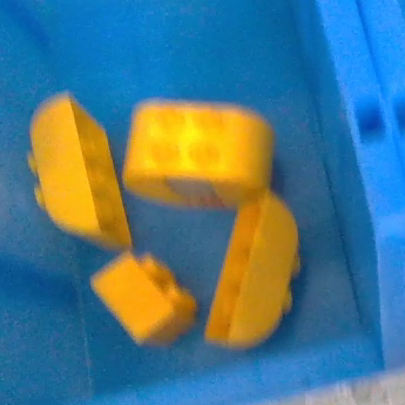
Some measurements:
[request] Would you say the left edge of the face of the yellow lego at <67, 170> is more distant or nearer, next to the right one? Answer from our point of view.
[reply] More distant.
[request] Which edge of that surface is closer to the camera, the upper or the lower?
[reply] Lower.
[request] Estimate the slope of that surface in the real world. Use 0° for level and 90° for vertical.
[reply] 1 deg.
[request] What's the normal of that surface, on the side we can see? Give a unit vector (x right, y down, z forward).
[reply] x=-0.25, y=-0.35, z=-0.90
